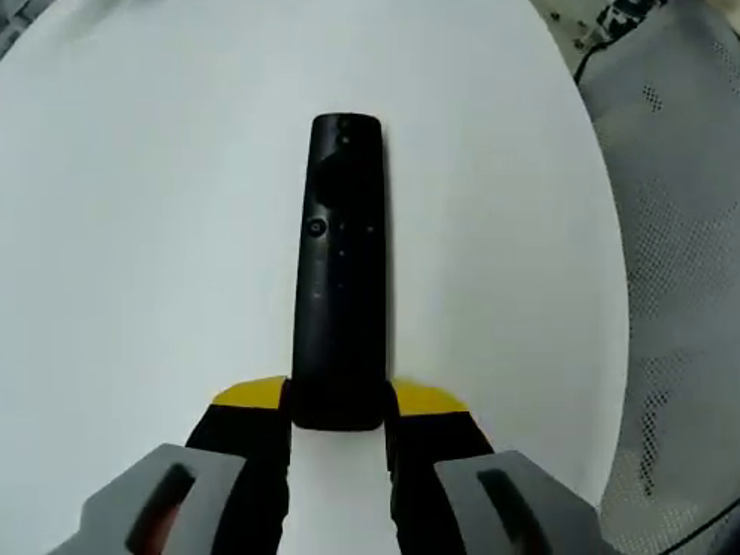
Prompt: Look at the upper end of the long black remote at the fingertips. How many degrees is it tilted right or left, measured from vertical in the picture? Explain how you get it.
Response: Ends: upper (345,114); lower (337,430)
Result: 1° right

